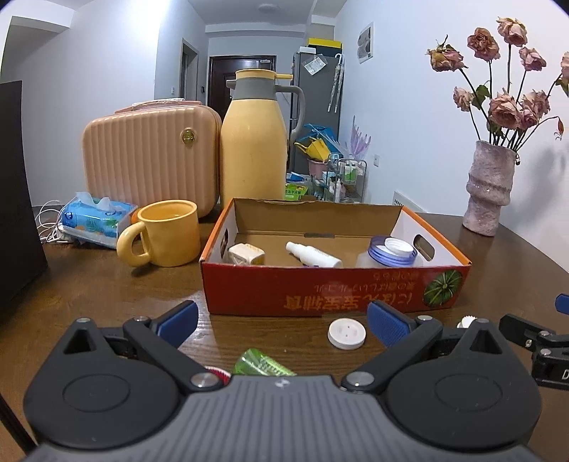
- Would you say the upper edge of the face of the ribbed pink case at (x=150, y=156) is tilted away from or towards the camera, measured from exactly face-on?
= Towards the camera
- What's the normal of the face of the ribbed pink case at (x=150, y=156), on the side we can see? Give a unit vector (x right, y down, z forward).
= (0.09, 0.40, -0.91)
